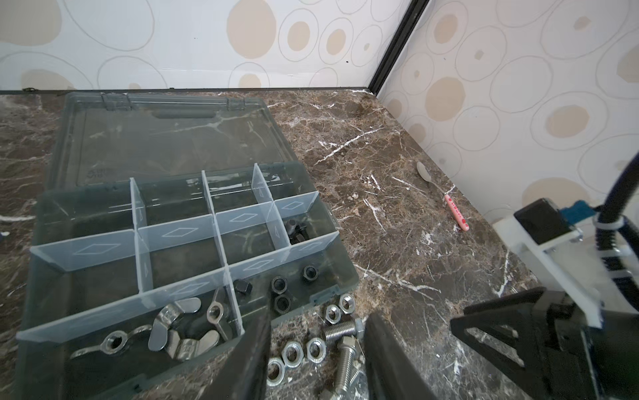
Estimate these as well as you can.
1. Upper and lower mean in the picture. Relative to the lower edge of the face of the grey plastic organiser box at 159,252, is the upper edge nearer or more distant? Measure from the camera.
more distant
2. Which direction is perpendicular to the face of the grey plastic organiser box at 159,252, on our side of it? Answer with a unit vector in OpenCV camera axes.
(0.33, -0.58, -0.75)
